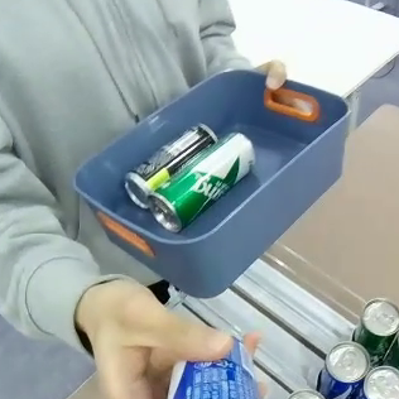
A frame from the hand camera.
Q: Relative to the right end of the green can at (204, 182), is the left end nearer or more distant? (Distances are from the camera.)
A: Nearer.
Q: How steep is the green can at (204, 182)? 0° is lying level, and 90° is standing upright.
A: 1 deg.
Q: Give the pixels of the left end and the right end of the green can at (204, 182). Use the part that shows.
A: (158, 221) and (251, 143)
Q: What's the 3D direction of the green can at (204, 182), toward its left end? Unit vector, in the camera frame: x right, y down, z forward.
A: (-0.68, 0.59, -0.44)
